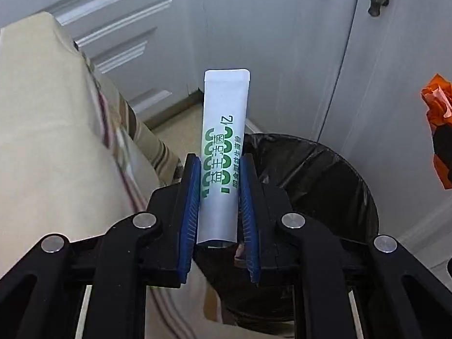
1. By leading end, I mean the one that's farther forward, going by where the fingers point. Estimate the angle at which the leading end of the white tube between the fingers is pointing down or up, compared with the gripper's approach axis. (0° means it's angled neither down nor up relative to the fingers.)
41 degrees up.
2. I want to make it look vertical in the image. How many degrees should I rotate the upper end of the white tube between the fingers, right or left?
Turn it 5 degrees left.
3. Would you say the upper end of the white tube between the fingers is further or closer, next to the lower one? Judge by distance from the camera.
Further.
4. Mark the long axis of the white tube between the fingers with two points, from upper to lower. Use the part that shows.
(230, 68) and (214, 247)
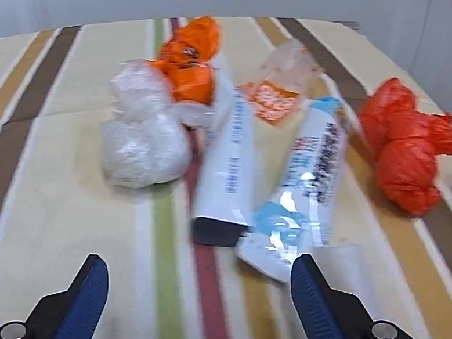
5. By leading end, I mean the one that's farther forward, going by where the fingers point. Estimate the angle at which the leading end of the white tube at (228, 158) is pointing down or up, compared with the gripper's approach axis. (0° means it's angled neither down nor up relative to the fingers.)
34 degrees up.
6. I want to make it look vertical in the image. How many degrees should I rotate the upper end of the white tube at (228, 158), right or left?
Turn it 3 degrees left.
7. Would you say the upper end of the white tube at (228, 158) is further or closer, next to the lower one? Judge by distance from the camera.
Further.
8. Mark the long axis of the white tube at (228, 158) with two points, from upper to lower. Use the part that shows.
(233, 71) and (222, 246)
